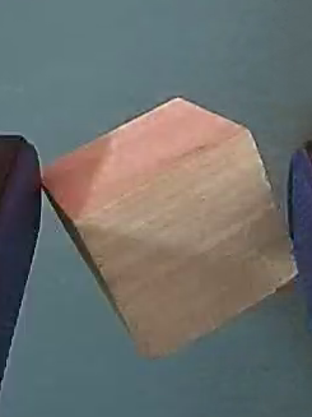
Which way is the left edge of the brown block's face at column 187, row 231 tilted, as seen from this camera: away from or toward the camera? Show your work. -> Normal (right, down, forward): x=0.45, y=0.11, z=-0.89
Result: Toward.
